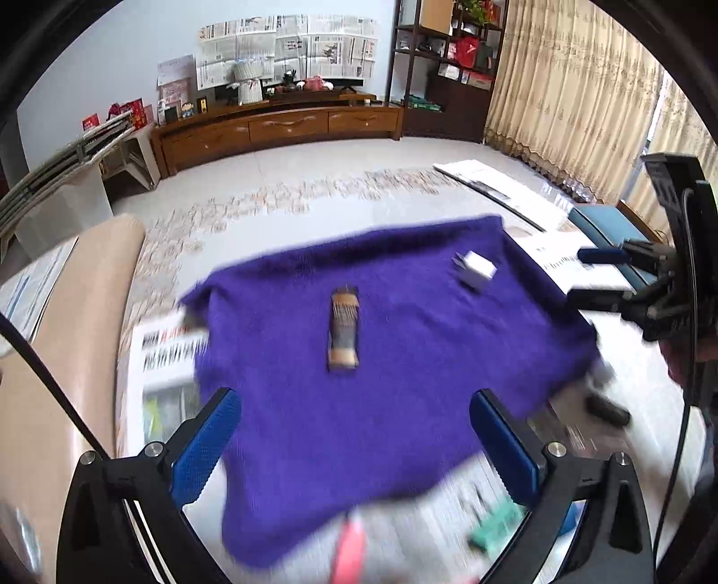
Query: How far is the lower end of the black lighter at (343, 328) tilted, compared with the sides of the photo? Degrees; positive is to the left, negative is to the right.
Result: 3
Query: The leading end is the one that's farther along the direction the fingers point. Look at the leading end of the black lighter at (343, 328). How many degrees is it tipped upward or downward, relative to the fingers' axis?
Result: 37° up
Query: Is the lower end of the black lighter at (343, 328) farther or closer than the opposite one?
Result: Closer
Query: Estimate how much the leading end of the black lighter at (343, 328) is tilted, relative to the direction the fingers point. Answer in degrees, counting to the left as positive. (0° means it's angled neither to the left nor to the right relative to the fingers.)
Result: -2
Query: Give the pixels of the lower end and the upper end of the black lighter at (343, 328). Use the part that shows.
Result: (341, 370) and (345, 286)
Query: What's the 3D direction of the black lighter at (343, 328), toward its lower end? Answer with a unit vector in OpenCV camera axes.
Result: (-0.01, 0.74, -0.67)
